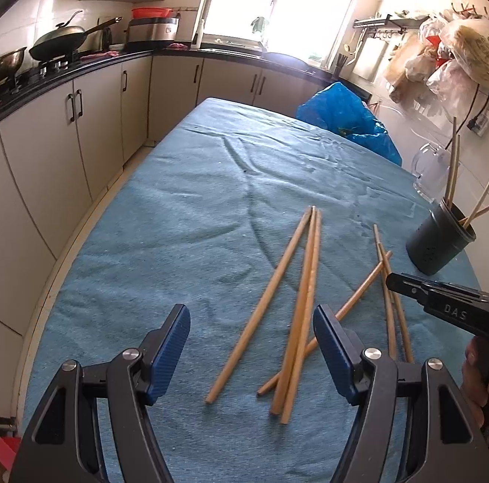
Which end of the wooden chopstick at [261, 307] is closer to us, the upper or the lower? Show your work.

Ends: lower [208, 403]; upper [310, 206]
Axis, upper to lower (right, down, forward): (-0.44, 0.61, -0.66)
Result: lower

